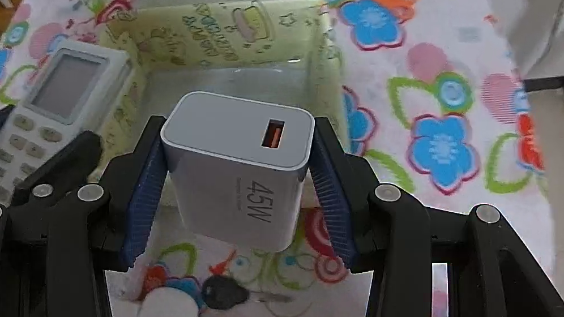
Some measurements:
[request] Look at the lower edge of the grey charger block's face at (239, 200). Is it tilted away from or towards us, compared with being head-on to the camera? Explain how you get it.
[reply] Normal (right, down, forward): [-0.15, 0.78, -0.60]
Result: Away from us.
